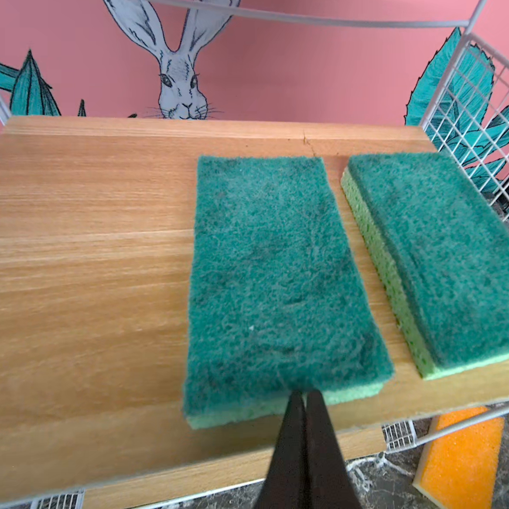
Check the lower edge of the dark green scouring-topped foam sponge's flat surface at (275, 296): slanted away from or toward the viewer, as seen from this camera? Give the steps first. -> Normal (right, down, forward): x=-0.06, y=-0.60, z=-0.80
Result: toward
